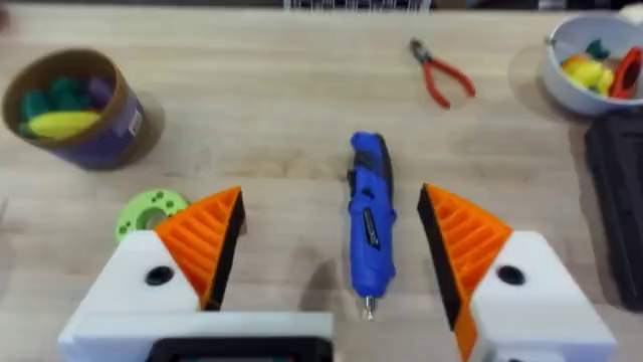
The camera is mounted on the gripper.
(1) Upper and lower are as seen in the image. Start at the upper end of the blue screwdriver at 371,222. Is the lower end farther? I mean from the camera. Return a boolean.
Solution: false
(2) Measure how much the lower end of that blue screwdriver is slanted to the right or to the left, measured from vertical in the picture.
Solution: to the right by 1 degree
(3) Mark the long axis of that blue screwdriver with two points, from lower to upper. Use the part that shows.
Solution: 372,319 and 370,131
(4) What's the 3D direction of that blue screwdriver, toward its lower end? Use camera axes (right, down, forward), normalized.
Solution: [-0.05, 0.90, -0.43]
